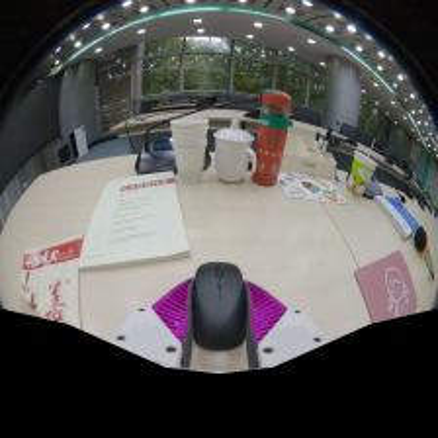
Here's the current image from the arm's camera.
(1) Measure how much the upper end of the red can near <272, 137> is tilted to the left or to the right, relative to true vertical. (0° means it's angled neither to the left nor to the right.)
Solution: Left by 1 deg
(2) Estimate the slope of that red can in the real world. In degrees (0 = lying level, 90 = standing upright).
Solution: 86 deg
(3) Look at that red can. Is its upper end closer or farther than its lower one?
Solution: Closer
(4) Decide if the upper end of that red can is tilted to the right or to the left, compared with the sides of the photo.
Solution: Right
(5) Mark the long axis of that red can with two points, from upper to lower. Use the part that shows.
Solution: <277, 91> and <264, 185>
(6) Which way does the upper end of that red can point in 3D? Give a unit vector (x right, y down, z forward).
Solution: x=0.05, y=-0.79, z=-0.61
